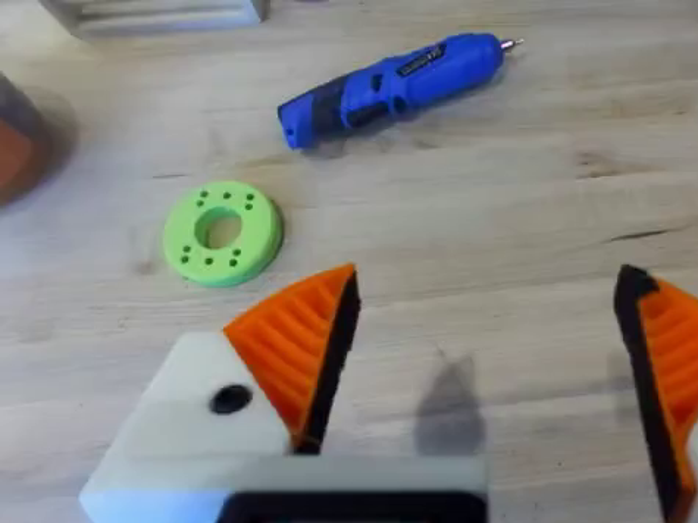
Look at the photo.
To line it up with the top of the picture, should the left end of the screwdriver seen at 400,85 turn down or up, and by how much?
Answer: Turn it up by 21 degrees.
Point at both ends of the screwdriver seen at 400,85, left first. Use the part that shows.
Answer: 281,130 and 517,41
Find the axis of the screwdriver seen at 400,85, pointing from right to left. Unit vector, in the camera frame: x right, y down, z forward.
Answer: [-0.92, 0.38, 0.12]
